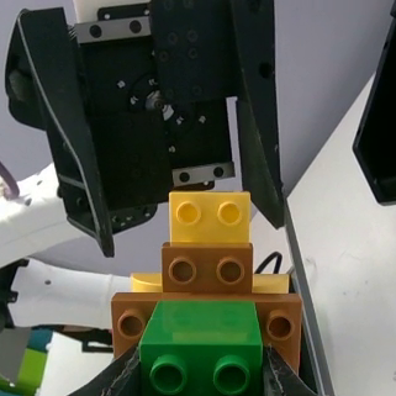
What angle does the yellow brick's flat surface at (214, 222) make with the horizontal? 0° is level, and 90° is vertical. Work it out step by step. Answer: Normal (right, down, forward): (-0.12, -0.58, -0.81)
Up: (-0.91, -0.34, -0.24)
Result: 60 degrees.
